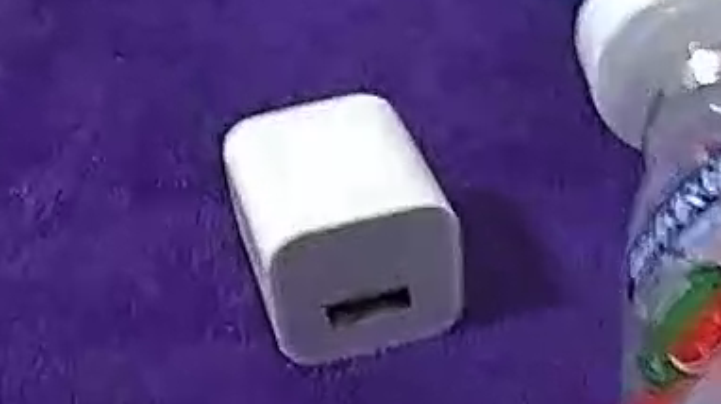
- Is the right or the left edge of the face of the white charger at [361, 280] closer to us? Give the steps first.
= Normal (right, down, forward): [0.27, 0.57, -0.78]
Result: left
